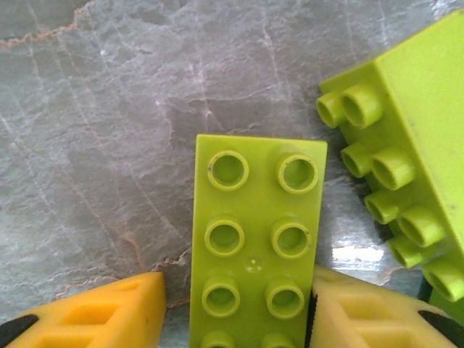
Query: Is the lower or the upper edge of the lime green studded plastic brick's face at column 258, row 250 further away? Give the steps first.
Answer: Normal (right, down, forward): (0.02, 0.14, -0.99)
Result: The lower edge
